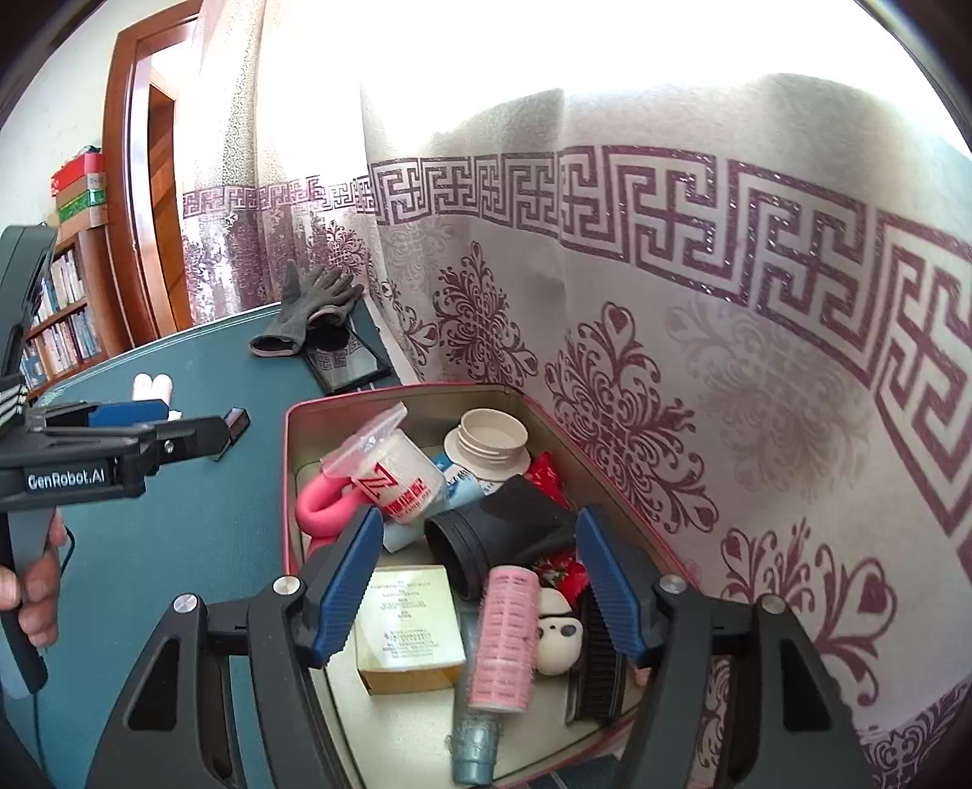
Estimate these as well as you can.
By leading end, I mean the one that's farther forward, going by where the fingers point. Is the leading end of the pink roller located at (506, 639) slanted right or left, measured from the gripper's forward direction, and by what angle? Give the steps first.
Ends: upper (513, 566); lower (497, 712)
Axis, lower to upper (right, down, forward): [0.12, -0.62, 0.77]
Fingers: [-0.02, -0.20, 0.98]
Result: 8 degrees right.
